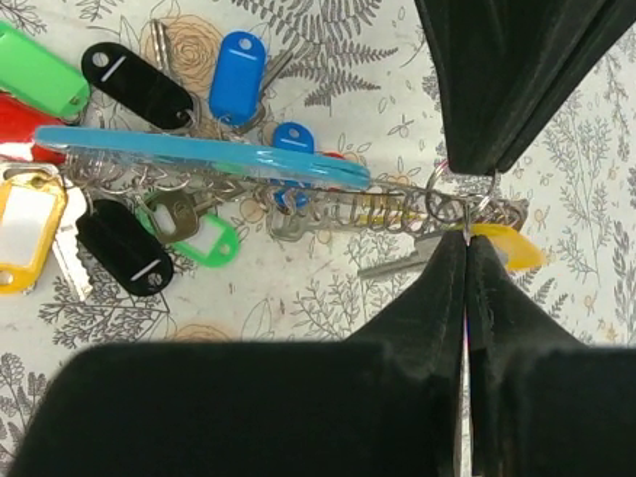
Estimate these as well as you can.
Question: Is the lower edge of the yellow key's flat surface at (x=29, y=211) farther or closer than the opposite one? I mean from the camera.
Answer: Farther

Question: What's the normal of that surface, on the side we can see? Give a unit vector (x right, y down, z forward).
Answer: [0.27, 0.19, -0.94]

